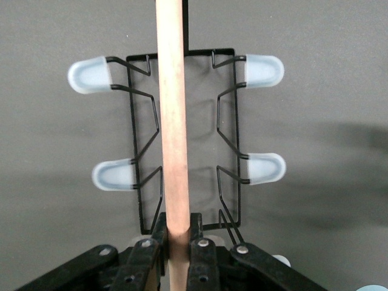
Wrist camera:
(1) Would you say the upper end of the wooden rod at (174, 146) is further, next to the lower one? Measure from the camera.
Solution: No.
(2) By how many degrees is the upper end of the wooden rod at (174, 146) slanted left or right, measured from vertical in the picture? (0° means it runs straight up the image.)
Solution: Left by 3°.
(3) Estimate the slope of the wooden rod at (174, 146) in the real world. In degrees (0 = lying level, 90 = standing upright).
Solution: 3°.
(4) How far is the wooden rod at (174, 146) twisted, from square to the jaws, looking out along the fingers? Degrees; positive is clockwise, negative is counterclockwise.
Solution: -1
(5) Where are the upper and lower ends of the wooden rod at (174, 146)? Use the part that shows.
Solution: (166, 0) and (182, 290)
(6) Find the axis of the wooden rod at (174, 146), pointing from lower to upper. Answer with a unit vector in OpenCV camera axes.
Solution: (-0.04, -0.98, -0.18)
